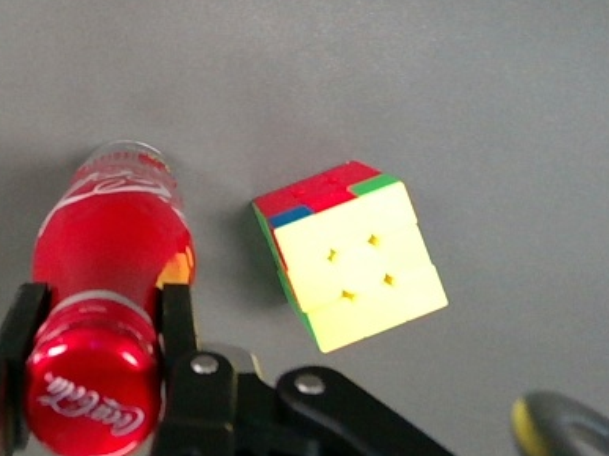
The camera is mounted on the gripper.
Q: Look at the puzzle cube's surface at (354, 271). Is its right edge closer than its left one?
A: no
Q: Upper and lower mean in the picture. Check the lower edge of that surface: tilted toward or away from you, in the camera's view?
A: away from me
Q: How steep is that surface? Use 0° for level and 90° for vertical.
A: 0 degrees
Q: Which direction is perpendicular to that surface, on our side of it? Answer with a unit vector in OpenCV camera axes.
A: x=0.25, y=0.26, z=-0.93
